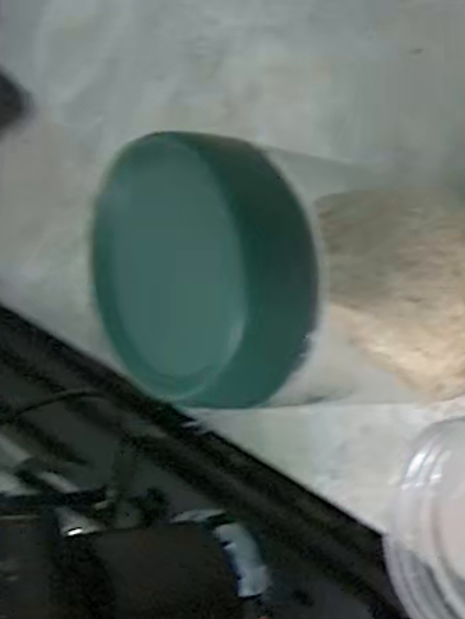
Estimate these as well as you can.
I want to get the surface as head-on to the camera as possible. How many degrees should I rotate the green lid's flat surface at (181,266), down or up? Turn it 2 deg up.
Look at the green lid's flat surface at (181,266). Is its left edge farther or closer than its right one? Farther.
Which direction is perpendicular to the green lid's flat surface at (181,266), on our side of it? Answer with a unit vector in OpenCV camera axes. x=-0.83, y=0.04, z=-0.55
